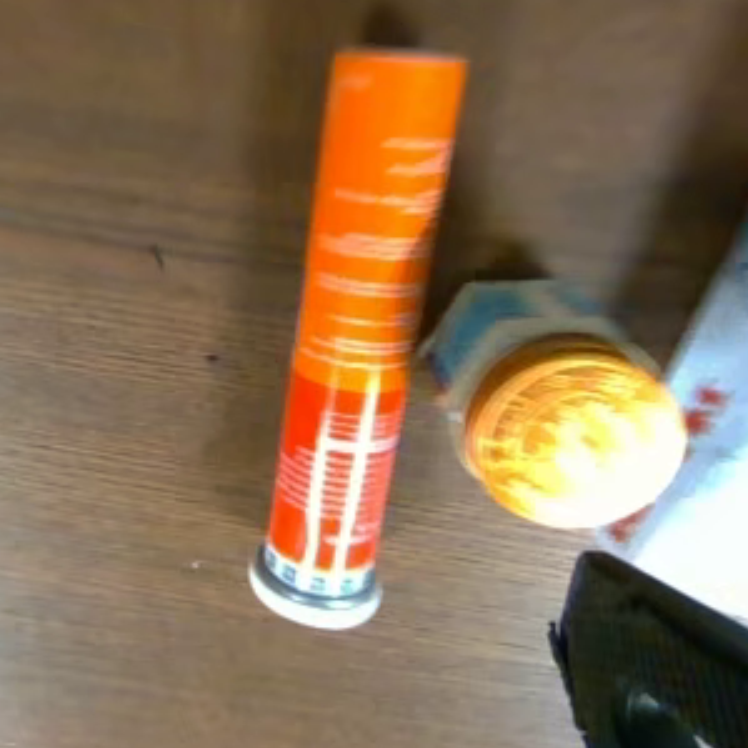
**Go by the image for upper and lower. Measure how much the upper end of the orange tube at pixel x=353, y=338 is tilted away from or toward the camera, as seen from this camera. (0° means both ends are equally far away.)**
toward by 22°

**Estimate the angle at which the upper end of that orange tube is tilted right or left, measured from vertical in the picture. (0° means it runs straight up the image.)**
right by 10°

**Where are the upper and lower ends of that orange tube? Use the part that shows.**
x=403, y=51 and x=301, y=622

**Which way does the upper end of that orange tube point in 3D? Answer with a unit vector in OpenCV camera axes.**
[0.18, -0.91, -0.37]

